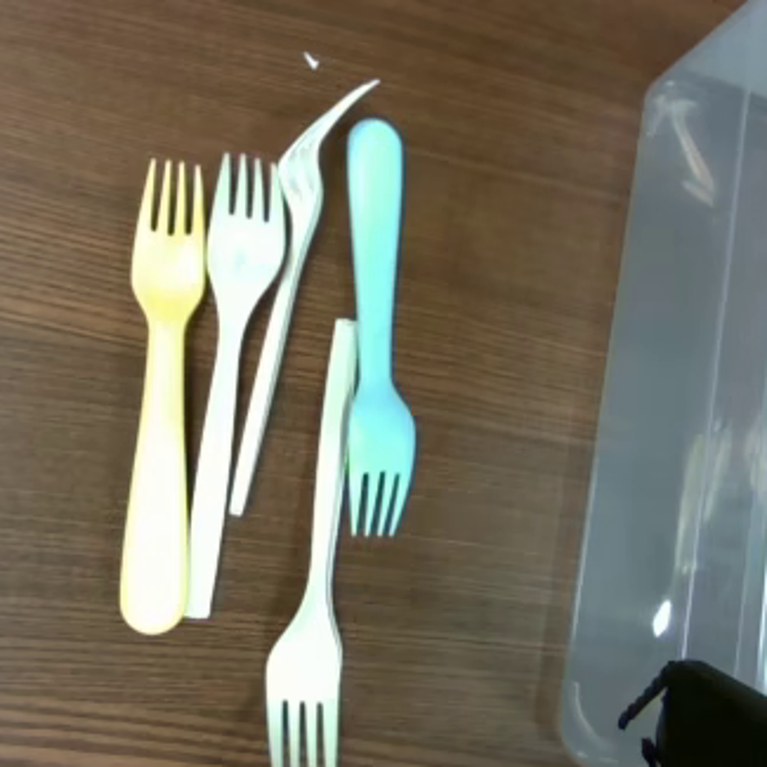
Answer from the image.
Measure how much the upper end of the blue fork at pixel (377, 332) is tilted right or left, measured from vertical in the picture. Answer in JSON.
{"direction": "left", "degrees": 2}
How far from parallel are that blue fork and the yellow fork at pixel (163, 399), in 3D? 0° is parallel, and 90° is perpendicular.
3 degrees
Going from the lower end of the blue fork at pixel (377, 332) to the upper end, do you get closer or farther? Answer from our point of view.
farther
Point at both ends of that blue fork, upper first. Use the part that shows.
(369, 119) and (383, 534)
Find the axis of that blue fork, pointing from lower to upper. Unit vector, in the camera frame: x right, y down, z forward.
[-0.04, -0.98, 0.22]
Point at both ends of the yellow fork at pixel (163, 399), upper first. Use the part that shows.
(175, 162) and (152, 633)
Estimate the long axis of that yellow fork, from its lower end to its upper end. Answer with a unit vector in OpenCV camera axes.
[0.00, -0.98, 0.20]
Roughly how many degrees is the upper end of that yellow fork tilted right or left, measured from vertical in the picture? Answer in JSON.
{"direction": "right", "degrees": 3}
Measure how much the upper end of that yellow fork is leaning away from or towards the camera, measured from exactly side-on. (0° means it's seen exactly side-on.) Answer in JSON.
{"direction": "away", "degrees": 11}
